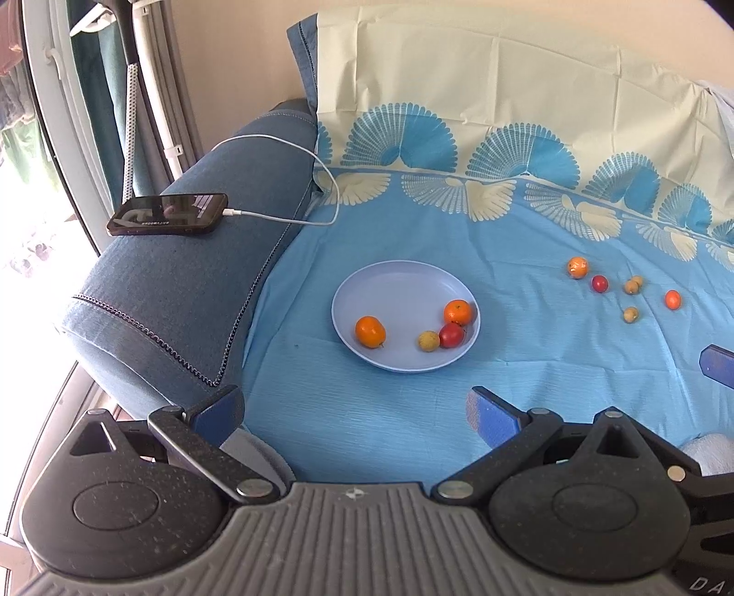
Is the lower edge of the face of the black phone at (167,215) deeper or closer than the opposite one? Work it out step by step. Normal (right, down, forward): x=0.11, y=-0.67, z=-0.74
Result: closer
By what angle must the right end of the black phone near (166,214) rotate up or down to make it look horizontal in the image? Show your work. Ends: right (227,214); left (106,217)
Result: turn it 1 degree down
